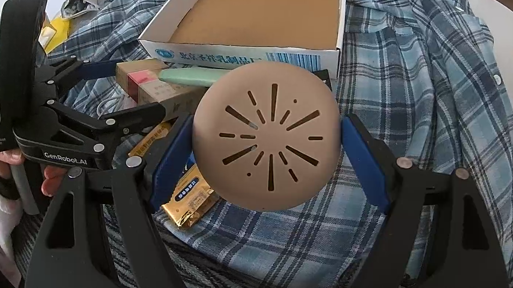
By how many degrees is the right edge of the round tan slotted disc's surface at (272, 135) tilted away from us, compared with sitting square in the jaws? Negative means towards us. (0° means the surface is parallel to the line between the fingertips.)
3
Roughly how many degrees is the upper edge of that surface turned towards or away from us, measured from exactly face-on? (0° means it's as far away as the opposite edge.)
1° towards
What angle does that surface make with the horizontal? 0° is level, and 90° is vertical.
28°
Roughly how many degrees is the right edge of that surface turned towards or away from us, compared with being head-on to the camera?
5° away
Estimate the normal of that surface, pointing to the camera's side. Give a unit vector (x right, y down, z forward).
(0.02, 0.05, -1.00)
